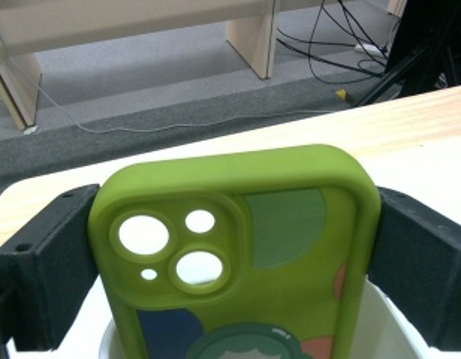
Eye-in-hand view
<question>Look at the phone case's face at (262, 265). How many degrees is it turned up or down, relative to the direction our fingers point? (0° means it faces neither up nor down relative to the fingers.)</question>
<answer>down by 5°</answer>
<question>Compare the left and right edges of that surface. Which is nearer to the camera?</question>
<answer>left</answer>
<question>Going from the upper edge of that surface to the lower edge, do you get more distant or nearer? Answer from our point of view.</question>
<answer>more distant</answer>
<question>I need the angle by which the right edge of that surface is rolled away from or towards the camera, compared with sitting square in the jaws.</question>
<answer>away by 3°</answer>
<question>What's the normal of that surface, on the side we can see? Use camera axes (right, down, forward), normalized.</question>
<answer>(0.14, 0.39, -0.91)</answer>
